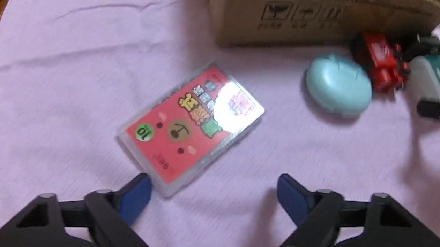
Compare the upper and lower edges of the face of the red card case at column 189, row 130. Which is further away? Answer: upper
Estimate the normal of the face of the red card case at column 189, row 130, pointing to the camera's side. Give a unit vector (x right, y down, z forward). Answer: [0.13, -0.32, -0.94]
